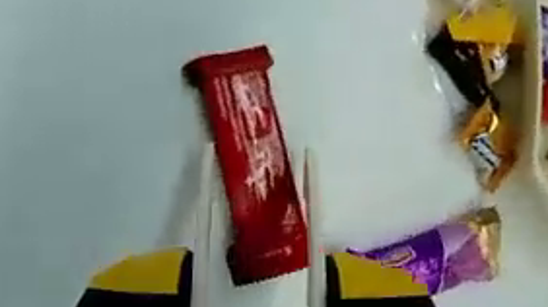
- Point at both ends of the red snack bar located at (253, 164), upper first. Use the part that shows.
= (228, 51) and (279, 275)
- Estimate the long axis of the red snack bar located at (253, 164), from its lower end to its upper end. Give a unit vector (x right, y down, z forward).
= [-0.22, -0.97, 0.01]
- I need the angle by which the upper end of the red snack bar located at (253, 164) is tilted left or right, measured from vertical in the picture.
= 13° left
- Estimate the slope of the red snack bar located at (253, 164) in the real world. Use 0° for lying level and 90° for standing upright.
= 1°
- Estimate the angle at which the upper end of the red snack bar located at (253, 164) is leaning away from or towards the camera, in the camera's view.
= 1° towards the camera
